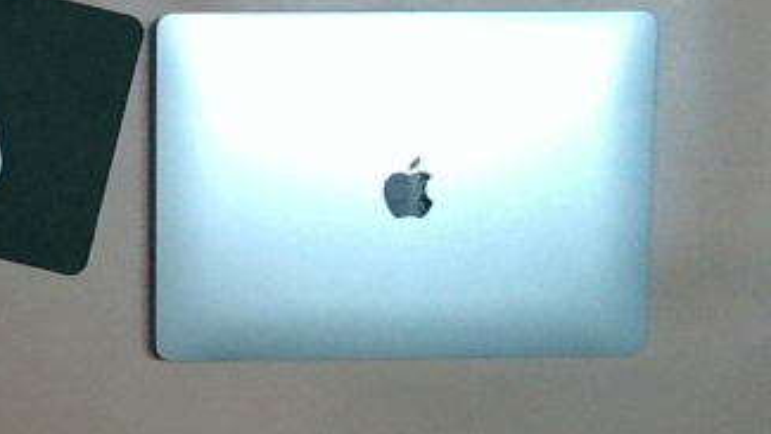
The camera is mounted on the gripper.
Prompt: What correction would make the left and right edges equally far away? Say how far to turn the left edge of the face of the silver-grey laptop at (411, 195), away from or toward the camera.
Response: Turn it away from the camera by 23°

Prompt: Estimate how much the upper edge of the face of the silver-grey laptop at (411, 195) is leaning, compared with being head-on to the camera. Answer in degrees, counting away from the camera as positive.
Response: -4

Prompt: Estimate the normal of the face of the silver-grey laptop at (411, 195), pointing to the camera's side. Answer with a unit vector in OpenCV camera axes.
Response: (0.37, 0.08, -0.93)

